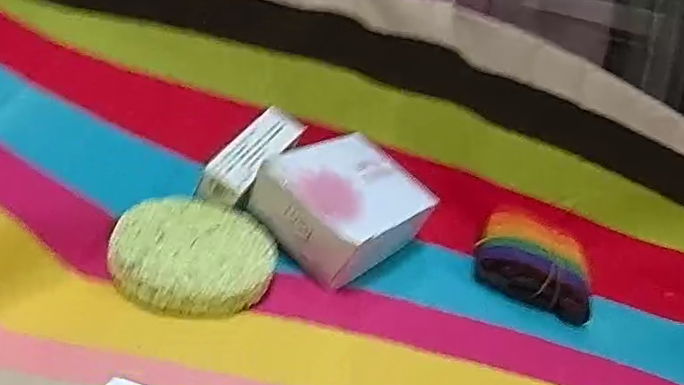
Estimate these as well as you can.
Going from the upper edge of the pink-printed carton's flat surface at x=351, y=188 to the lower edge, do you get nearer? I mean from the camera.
yes
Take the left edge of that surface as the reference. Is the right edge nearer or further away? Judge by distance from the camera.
further away
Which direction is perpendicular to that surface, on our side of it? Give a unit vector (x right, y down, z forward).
(0.40, -0.73, -0.55)
